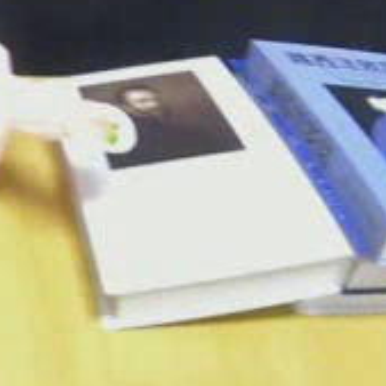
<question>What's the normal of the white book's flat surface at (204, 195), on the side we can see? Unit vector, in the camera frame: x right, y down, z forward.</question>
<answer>[0.03, -0.77, -0.63]</answer>
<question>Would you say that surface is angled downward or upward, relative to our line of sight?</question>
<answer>up</answer>
